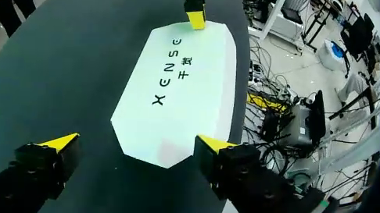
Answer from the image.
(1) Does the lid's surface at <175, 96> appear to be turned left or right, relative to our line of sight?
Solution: left
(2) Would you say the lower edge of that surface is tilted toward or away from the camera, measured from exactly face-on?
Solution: toward
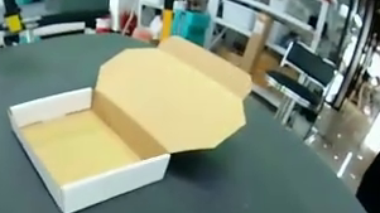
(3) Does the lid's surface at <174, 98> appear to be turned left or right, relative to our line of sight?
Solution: left
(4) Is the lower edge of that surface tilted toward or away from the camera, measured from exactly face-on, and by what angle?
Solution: toward by 45°
